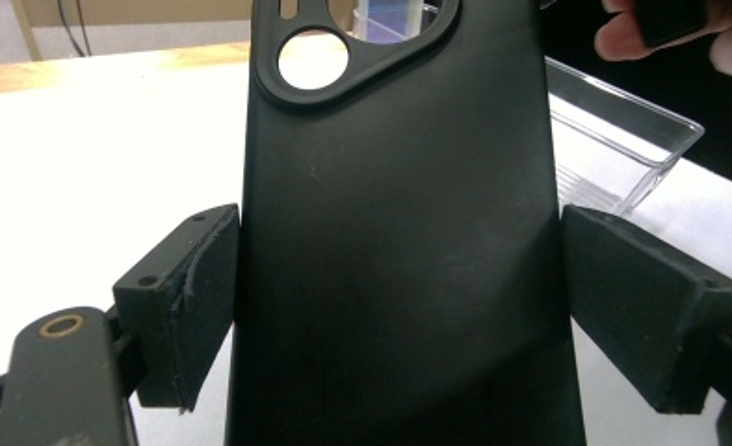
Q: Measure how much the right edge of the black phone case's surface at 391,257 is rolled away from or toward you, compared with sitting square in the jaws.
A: Toward by 3°
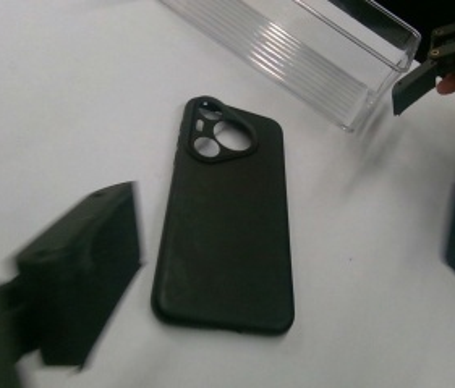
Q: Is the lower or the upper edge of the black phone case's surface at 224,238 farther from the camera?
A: Upper
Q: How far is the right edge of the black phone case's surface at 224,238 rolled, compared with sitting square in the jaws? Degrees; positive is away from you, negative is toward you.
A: 21
